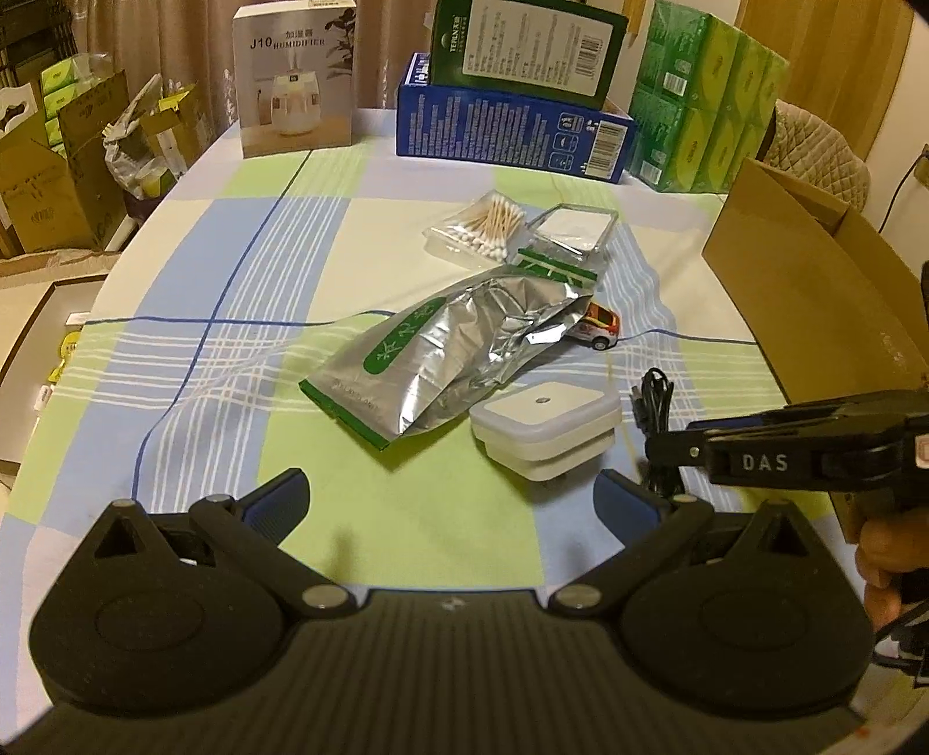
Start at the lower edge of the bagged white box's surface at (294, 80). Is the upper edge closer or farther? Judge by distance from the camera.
closer
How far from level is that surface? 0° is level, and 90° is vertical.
90°
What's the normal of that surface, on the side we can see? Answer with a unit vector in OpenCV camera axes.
[0.30, 0.78, -0.55]
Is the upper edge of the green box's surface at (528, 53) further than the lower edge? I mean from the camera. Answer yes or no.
no
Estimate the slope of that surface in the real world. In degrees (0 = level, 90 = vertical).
89°
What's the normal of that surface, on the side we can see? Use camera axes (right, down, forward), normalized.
[0.05, 0.80, -0.59]
